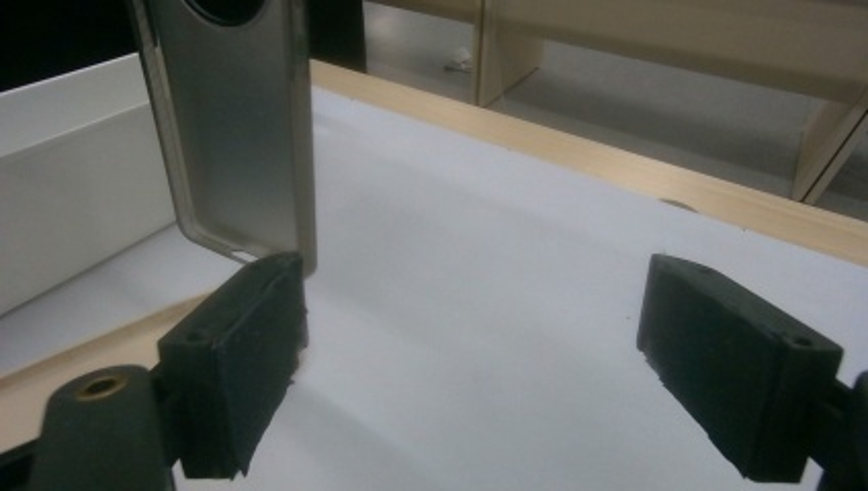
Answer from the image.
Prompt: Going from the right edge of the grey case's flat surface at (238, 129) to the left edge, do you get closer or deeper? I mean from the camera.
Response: Deeper.

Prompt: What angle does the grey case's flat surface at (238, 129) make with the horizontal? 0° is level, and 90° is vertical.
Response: 79 deg.

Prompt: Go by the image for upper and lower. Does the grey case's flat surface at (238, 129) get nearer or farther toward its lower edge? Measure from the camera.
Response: Farther.

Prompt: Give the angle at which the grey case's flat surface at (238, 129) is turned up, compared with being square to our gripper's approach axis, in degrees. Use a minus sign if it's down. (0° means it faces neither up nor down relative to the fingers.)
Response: -13

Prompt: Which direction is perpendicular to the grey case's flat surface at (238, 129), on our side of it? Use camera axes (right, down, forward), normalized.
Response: x=-0.40, y=0.47, z=-0.78

